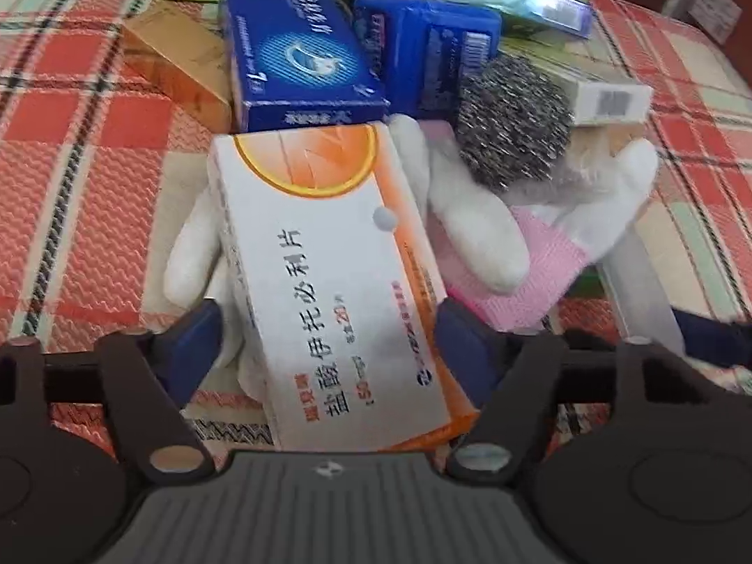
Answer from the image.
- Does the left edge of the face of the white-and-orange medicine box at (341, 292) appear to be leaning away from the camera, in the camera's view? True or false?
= false
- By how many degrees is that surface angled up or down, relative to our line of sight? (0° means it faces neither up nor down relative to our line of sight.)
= 9° up
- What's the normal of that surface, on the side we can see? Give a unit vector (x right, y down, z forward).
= (0.33, -0.18, -0.93)
